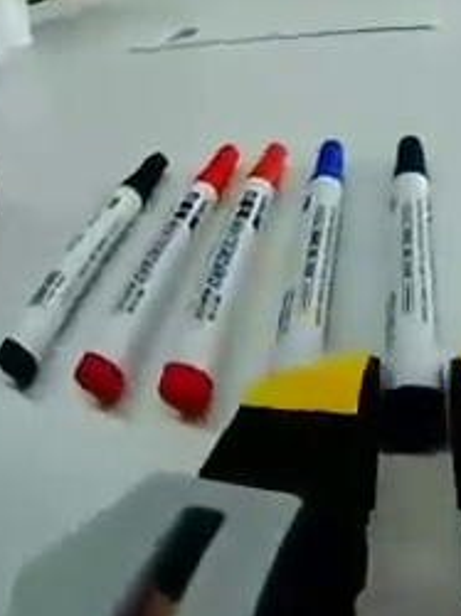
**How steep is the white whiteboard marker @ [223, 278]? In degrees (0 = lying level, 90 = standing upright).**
0 degrees

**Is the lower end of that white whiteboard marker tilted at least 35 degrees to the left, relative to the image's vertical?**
no

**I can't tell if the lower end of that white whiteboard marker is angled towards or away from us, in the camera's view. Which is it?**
towards

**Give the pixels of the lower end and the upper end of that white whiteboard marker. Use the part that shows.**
[174, 412] and [279, 143]

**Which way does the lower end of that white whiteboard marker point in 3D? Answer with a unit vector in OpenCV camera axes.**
[-0.27, 0.73, -0.63]

